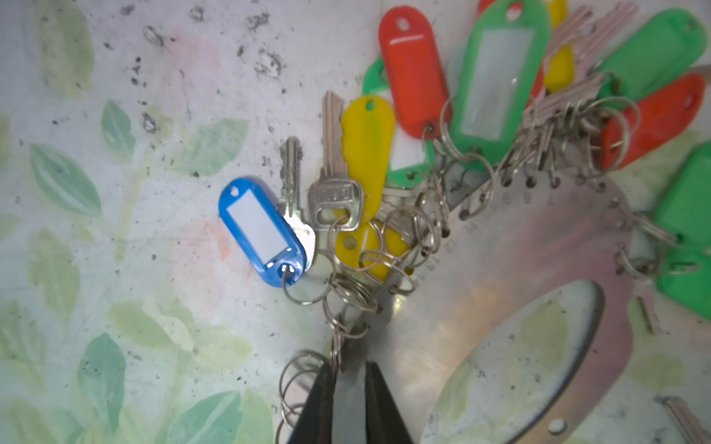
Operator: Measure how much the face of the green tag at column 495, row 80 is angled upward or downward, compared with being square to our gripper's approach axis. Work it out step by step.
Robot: Normal (right, down, forward): (-0.35, 0.38, -0.85)
Fingers: (-0.04, -0.41, 0.91)
Result: 0°.
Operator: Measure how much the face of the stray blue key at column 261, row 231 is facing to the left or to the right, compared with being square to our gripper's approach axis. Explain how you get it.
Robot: Normal (right, down, forward): (0.02, 0.04, -1.00)
Fingers: (-0.04, -0.41, 0.91)
Result: 1° left.
